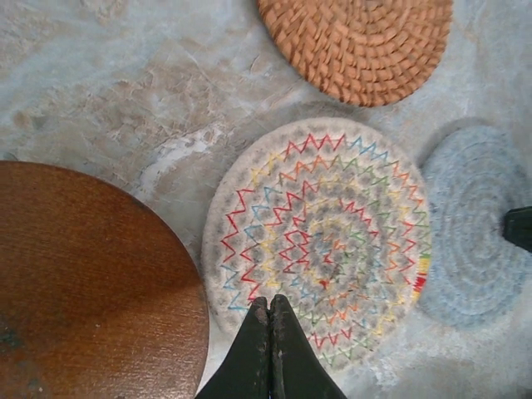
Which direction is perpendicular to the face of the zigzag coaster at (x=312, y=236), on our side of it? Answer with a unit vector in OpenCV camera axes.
(0.38, 0.05, -0.93)
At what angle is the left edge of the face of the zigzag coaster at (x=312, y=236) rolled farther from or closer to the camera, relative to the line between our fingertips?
Closer by 23°
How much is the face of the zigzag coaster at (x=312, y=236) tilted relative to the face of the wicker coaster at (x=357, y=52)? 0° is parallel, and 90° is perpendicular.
3°
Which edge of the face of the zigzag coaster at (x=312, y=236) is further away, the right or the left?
Right
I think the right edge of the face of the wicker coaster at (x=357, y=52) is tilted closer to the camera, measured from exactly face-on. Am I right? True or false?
False
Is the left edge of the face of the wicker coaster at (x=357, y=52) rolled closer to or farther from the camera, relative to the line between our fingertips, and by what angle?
Closer by 24°
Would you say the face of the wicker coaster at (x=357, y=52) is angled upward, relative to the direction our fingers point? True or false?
True
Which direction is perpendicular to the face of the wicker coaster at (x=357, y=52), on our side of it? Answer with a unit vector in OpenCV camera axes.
(0.40, 0.01, -0.92)
